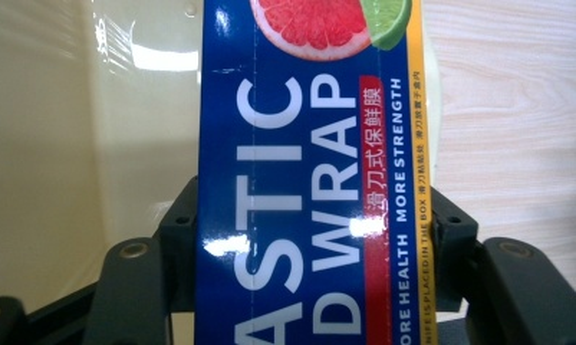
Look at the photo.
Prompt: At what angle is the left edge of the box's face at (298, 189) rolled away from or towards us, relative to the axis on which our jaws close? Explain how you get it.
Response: Normal (right, down, forward): [0.02, -0.06, -1.00]
Line between the fingertips: [1.00, 0.01, 0.05]
Result: 2° away from us

